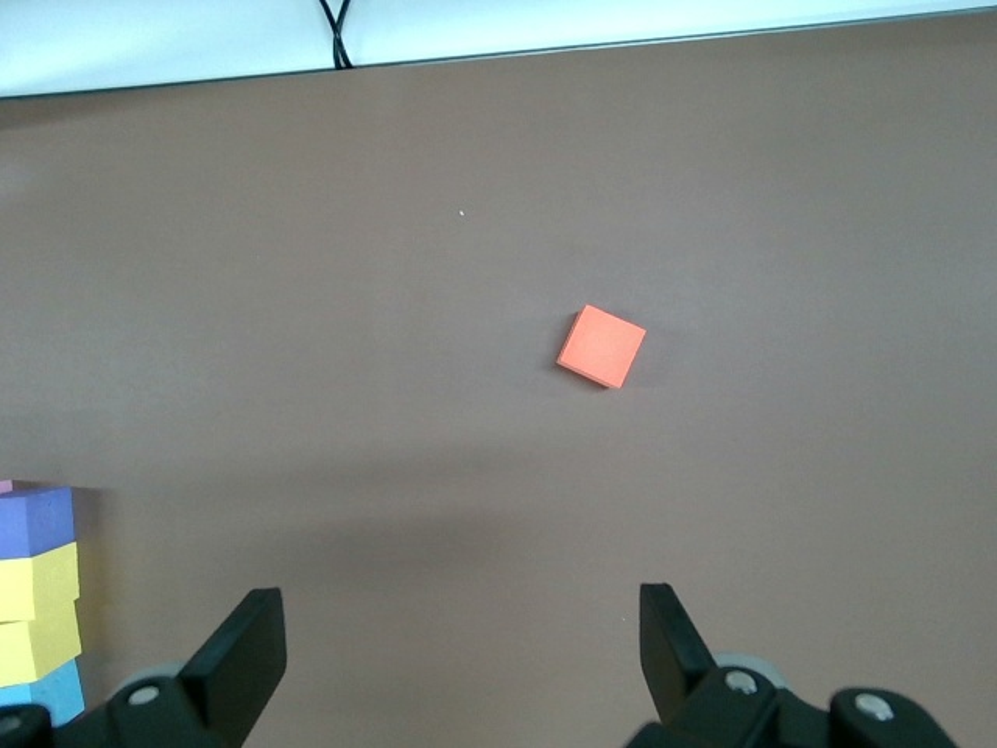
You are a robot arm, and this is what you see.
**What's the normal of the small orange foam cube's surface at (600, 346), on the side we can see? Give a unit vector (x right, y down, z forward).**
x=-0.09, y=0.02, z=-1.00

